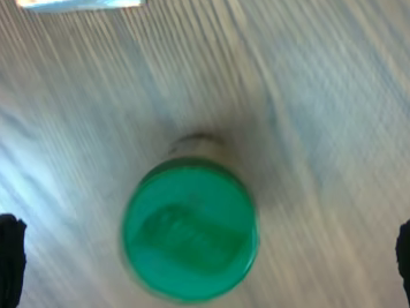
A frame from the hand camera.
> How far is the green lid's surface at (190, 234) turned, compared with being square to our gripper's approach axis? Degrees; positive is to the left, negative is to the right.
2
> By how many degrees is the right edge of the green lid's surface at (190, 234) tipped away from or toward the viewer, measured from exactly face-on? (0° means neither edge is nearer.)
Toward the viewer by 7 degrees.
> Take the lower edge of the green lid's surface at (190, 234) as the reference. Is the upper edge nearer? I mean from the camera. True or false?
True.
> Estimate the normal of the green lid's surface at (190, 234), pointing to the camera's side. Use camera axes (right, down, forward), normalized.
[-0.08, 0.16, -0.98]
